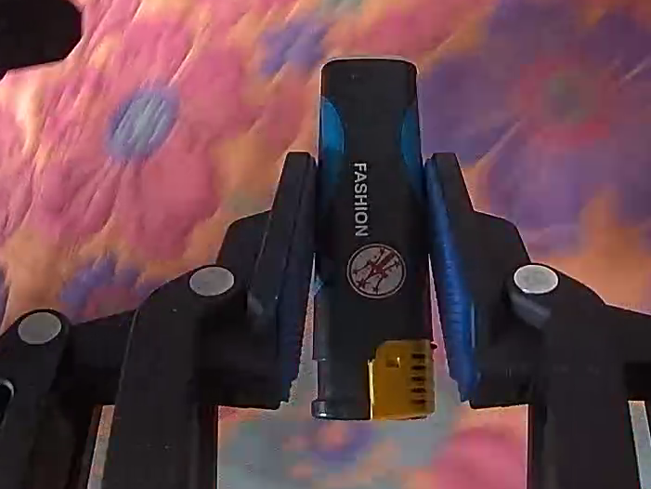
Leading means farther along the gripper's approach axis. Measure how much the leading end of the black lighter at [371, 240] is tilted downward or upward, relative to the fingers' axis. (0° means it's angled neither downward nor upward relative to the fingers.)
32 degrees up.

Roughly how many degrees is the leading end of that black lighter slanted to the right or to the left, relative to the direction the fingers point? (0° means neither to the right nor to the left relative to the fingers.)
2 degrees left.

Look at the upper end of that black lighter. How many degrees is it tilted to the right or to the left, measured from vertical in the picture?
2 degrees left.

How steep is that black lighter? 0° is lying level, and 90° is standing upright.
1 degree.

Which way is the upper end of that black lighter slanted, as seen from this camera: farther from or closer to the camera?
Farther.

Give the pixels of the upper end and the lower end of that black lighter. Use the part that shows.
[365, 59] and [377, 420]

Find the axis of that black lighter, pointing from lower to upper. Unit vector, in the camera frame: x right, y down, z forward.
[0.01, -0.93, 0.36]

